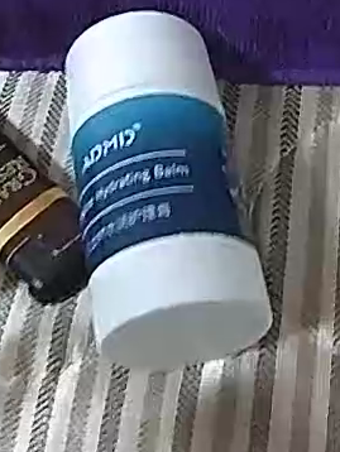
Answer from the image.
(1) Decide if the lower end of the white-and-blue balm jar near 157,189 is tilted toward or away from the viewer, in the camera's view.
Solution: Toward.
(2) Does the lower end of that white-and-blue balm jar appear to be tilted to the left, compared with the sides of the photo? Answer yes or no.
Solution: No.
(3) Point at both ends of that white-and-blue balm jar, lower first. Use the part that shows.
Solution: 192,366 and 126,12
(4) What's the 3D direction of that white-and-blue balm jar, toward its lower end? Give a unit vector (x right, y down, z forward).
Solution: (0.17, 0.87, -0.45)
